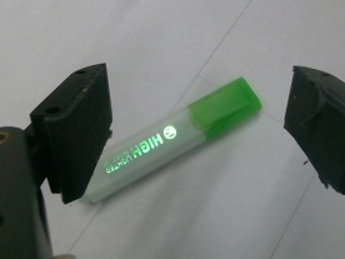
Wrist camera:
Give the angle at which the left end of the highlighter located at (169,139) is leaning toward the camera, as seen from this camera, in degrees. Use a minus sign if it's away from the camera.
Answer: 0
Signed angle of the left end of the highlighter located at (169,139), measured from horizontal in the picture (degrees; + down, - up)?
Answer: 30
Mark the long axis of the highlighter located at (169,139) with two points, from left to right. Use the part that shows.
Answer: (79,191) and (254,90)
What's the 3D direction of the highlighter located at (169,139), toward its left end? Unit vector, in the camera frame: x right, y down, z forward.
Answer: [-0.87, 0.50, -0.03]
